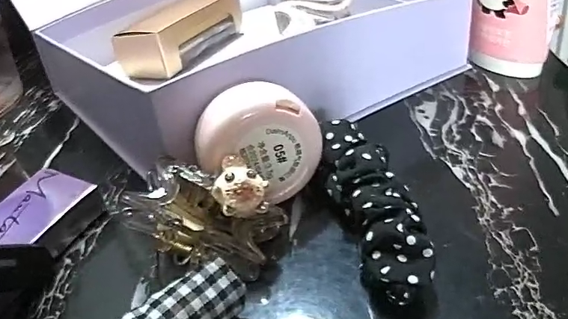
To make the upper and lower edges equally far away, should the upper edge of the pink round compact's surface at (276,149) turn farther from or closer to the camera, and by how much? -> Turn it 26 deg farther from the camera
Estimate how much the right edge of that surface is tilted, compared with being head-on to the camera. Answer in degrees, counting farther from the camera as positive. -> 24
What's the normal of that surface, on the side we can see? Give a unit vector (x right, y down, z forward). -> (0.38, 0.42, -0.82)
